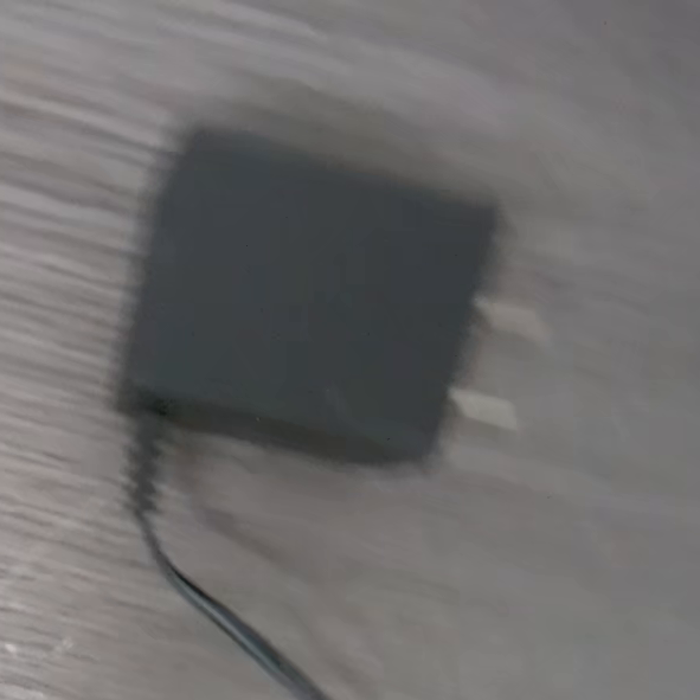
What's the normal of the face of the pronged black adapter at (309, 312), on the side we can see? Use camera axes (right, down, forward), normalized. x=0.36, y=-0.15, z=-0.92
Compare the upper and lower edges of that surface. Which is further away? The upper edge
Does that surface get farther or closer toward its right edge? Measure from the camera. Farther
